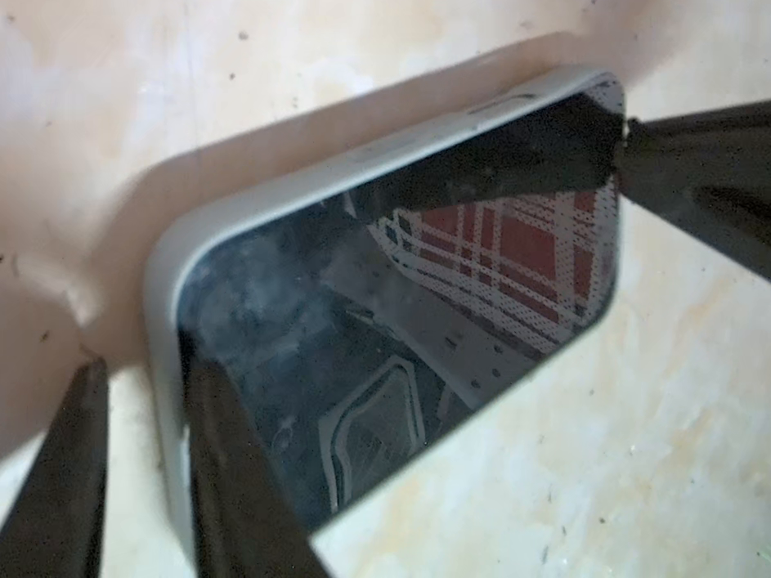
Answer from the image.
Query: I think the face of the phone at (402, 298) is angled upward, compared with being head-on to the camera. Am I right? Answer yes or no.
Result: no
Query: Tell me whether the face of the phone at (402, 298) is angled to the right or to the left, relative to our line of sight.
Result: right
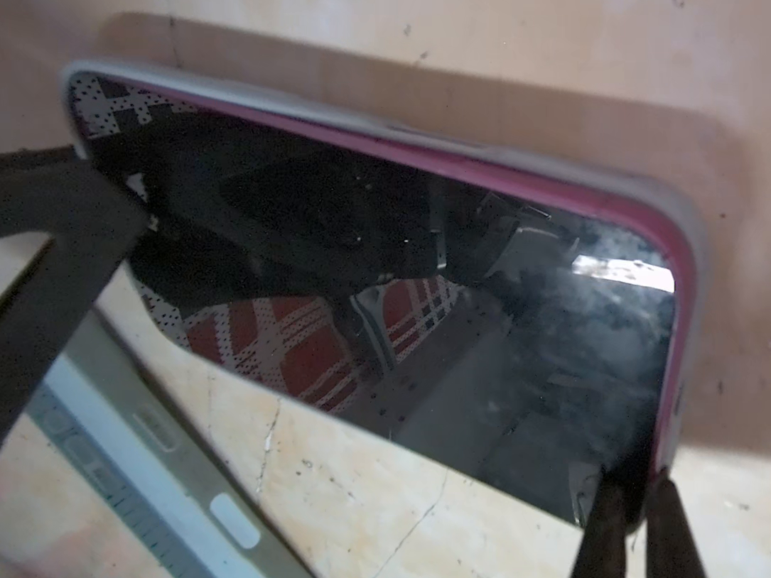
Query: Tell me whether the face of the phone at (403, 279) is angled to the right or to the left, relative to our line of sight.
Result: left
